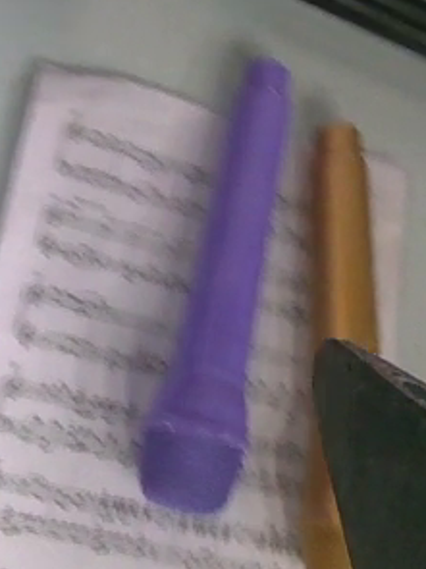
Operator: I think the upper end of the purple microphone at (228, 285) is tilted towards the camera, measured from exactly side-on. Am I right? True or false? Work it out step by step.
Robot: Ends: upper (277, 60); lower (179, 509)
Axis, lower to upper (right, down, forward): [0.20, -0.89, 0.42]
Result: false
